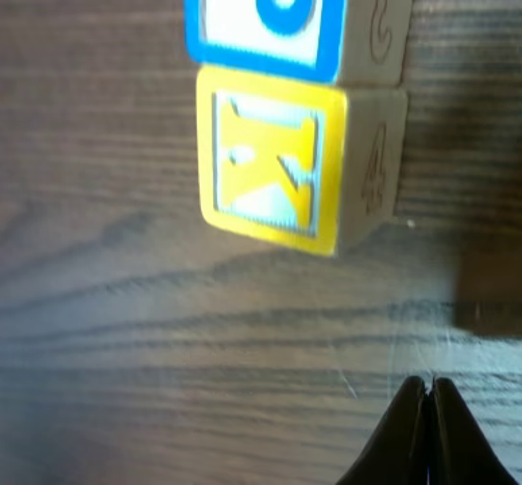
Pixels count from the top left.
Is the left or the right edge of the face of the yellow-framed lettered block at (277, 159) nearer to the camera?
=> Right
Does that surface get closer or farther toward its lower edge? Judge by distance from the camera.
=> Farther
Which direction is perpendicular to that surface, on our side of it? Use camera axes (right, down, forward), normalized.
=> x=-0.58, y=0.30, z=-0.76
